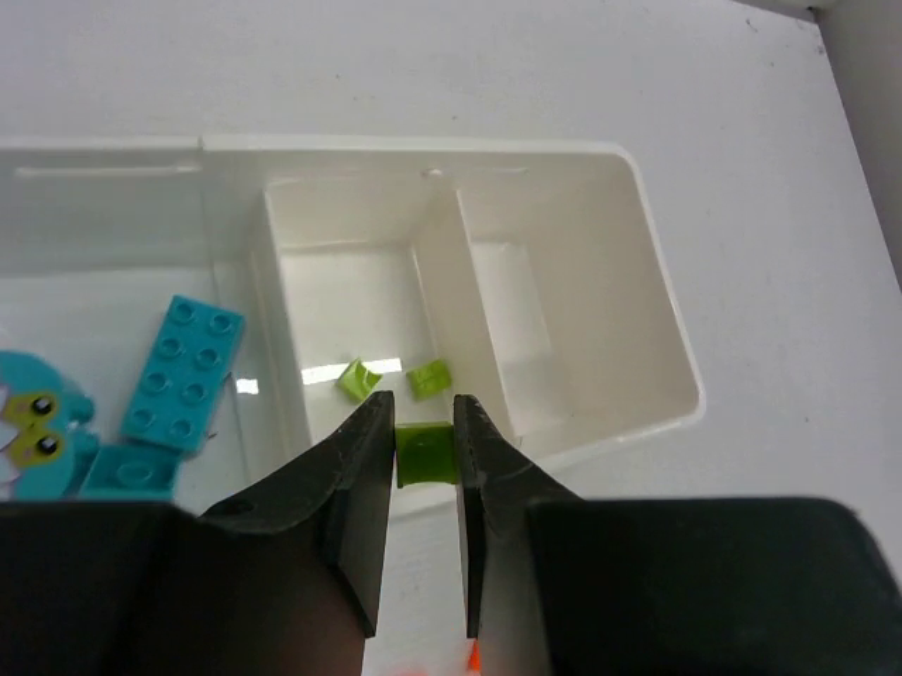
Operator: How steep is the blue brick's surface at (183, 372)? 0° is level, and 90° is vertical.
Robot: 4 deg
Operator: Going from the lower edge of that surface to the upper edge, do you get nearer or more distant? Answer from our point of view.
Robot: more distant
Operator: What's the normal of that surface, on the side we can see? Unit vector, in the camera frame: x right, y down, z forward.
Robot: [0.31, -0.25, -0.92]
